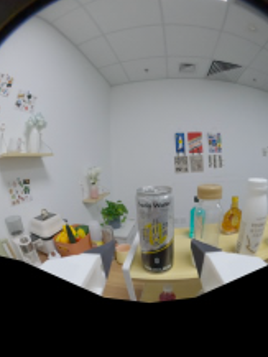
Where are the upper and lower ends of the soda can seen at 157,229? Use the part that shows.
154,186 and 159,272
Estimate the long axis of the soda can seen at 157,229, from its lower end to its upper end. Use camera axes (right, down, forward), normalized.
[-0.08, -0.99, -0.10]
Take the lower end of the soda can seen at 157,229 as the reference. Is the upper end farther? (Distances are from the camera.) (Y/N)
N
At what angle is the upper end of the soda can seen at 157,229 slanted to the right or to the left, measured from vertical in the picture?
left by 3 degrees
